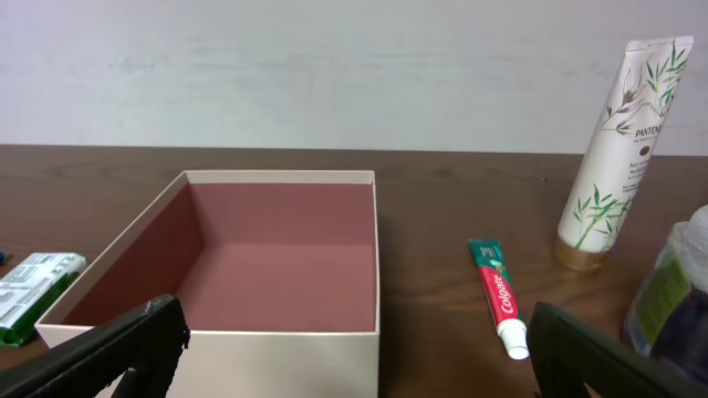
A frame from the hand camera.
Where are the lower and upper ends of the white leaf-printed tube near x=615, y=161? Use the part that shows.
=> x=572, y=268 and x=666, y=36
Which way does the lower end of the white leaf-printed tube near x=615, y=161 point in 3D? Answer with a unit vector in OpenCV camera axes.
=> (0.00, 0.86, 0.51)
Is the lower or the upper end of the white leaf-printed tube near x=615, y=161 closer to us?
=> Upper
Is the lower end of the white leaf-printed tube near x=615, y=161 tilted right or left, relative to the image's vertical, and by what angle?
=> 22° left
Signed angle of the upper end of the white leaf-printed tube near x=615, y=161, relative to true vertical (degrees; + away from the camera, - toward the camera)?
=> 1
